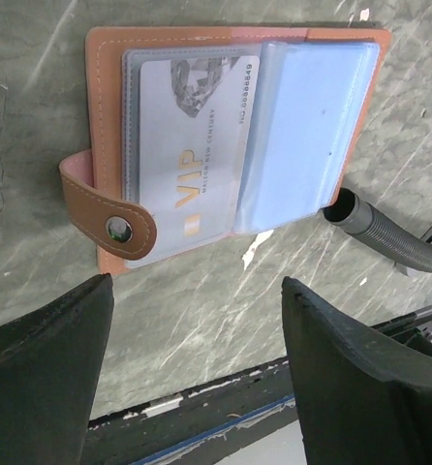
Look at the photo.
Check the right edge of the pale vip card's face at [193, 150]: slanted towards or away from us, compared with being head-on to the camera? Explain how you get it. Normal (right, down, forward): (0.57, 0.51, -0.64)
Result: away
